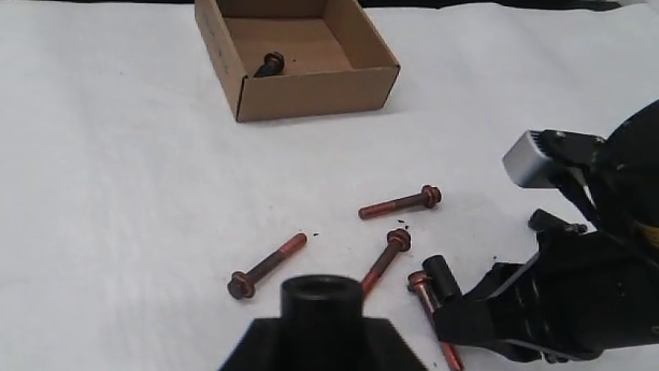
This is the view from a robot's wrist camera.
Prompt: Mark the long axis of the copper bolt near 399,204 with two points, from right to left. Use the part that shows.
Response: 441,193 and 359,214

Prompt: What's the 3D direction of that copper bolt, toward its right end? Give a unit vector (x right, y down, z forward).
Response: [0.89, -0.20, 0.42]

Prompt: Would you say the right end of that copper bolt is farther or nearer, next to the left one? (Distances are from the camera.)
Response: Farther

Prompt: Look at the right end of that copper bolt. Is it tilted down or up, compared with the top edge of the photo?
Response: Up

